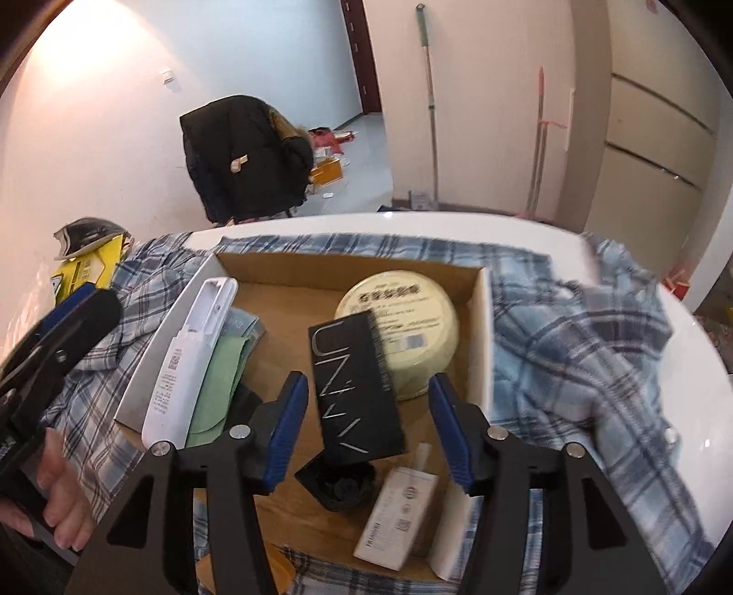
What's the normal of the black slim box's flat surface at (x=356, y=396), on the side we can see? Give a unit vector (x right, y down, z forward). (-0.19, -0.51, -0.84)
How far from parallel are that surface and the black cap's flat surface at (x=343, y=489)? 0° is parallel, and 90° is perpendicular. 9 deg
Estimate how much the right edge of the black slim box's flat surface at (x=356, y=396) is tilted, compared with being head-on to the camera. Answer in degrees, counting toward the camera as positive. 13
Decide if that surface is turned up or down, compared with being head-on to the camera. up
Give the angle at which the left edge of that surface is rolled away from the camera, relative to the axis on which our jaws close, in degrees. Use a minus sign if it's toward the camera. 11
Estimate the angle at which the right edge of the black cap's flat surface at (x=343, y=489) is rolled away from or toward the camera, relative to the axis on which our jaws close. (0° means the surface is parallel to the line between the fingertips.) 7 deg toward
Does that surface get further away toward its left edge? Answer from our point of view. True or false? true
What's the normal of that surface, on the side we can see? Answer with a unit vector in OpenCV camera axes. (-0.11, -0.63, -0.77)
